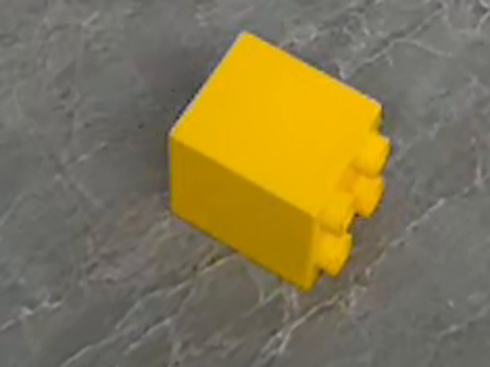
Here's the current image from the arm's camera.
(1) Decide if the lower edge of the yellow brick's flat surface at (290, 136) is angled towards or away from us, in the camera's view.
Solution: towards
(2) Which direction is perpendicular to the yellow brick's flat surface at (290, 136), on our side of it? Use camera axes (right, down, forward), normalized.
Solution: (0.02, -0.50, -0.87)
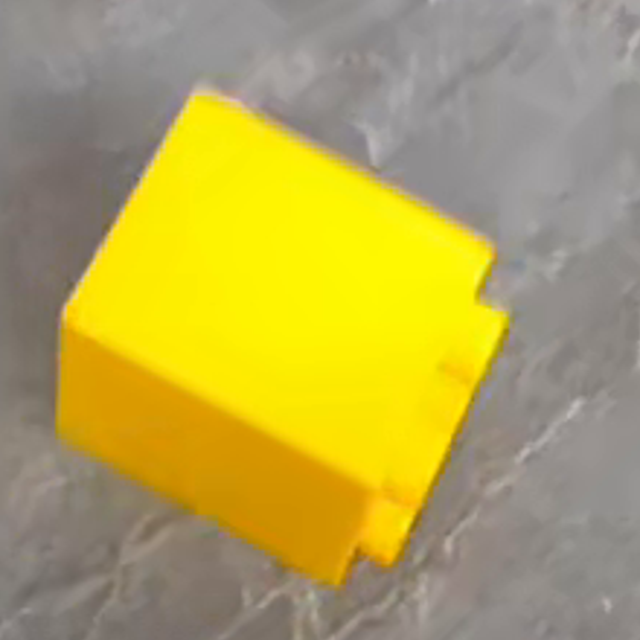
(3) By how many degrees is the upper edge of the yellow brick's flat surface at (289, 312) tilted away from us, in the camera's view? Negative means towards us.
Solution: 24
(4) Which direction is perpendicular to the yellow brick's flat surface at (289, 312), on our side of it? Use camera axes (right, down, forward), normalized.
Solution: (0.13, -0.41, -0.90)
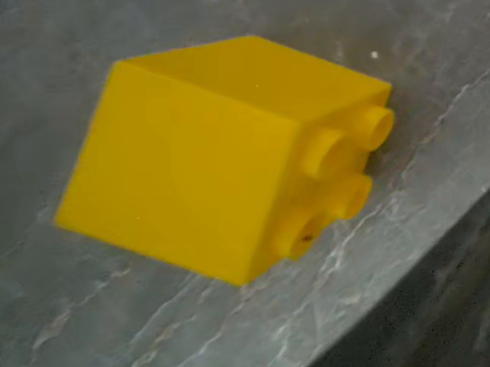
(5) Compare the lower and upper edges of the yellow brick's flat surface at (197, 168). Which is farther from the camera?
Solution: lower
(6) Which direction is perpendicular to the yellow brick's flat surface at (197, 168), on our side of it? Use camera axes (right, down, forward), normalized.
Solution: (-0.61, 0.30, -0.73)
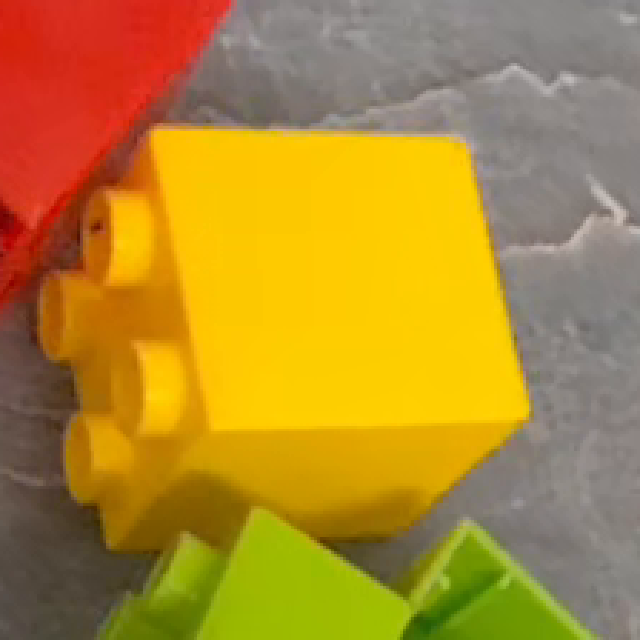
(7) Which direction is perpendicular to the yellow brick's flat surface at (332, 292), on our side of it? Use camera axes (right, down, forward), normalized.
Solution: (0.44, -0.43, -0.79)
